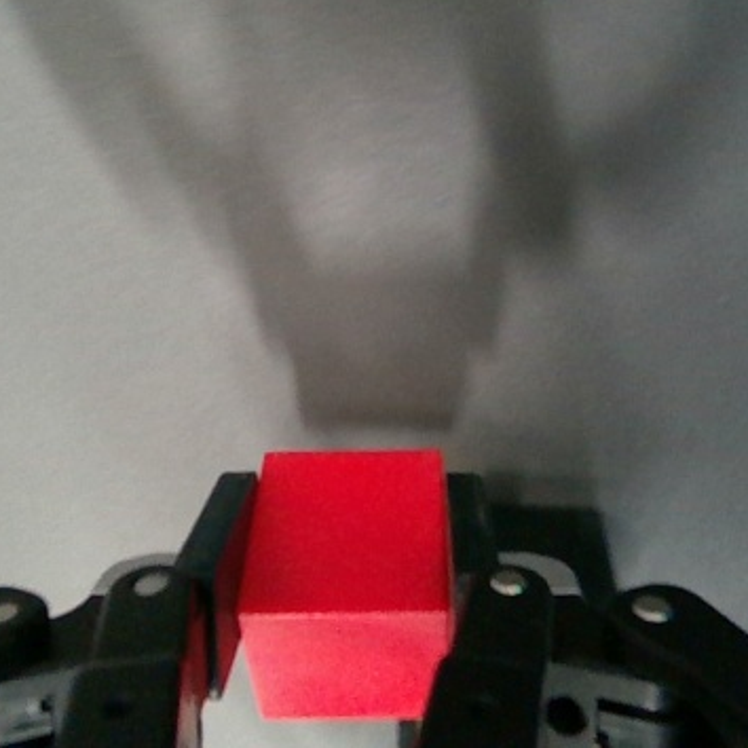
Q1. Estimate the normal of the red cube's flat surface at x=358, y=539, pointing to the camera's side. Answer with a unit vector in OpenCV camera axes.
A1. [-0.02, -0.73, -0.68]

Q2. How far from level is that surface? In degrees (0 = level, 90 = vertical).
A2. 88°

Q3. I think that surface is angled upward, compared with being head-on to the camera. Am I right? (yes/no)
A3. yes

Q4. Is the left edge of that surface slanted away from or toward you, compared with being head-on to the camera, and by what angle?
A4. away by 2°

